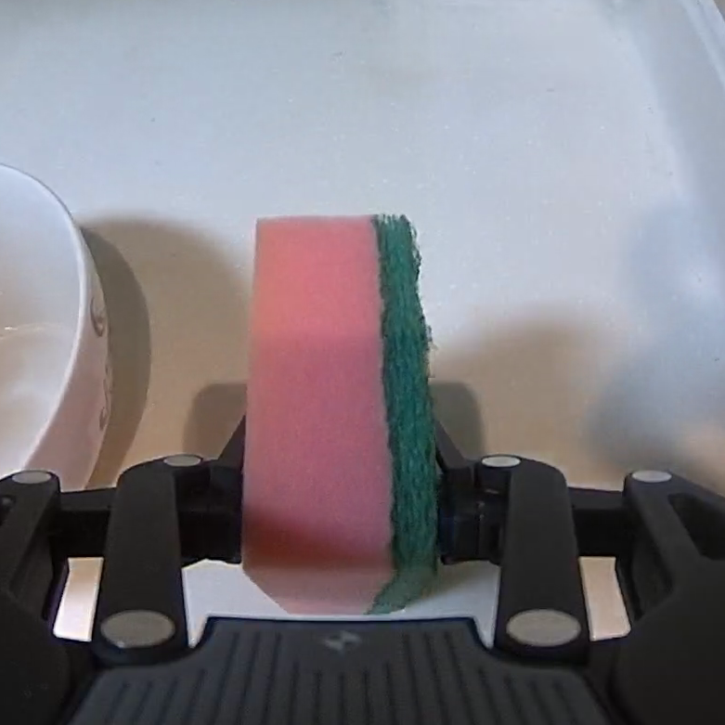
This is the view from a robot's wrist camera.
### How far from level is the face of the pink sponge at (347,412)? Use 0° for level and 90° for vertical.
10°.

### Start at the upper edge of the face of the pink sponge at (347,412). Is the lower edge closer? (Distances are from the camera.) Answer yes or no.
Yes.

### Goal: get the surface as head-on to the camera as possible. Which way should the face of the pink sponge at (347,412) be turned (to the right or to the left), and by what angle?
Turn it 1° left.

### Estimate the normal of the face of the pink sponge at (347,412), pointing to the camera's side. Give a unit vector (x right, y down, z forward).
[0.03, -0.33, -0.94]

